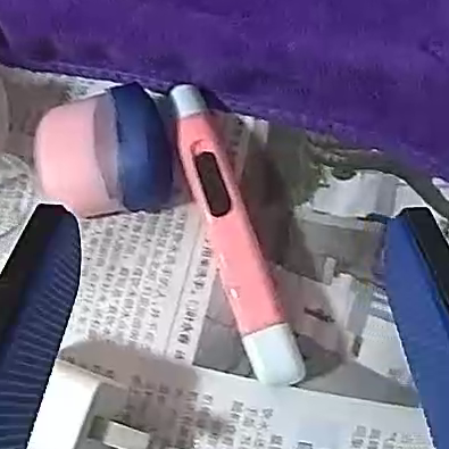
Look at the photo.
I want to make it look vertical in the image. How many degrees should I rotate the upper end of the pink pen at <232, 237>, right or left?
Turn it right by 19 degrees
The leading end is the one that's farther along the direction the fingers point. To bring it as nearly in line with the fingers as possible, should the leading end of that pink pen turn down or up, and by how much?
Turn it down by 41 degrees
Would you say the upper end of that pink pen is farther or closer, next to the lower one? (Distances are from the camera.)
Farther
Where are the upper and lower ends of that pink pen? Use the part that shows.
<181, 86> and <284, 387>
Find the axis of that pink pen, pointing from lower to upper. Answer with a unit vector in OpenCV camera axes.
[-0.30, -0.90, 0.32]
